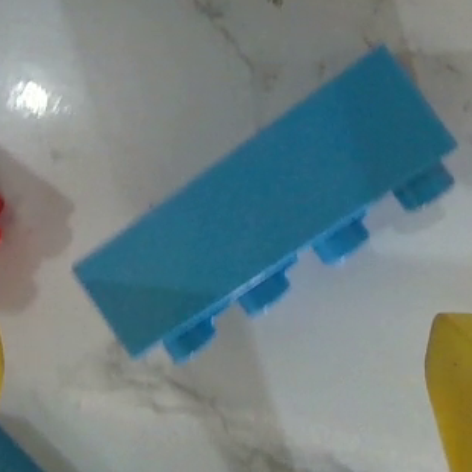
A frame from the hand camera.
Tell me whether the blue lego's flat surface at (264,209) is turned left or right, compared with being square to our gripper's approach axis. left
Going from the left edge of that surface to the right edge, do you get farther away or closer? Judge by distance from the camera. closer
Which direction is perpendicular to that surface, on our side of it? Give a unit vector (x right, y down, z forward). [-0.21, 0.21, -0.95]
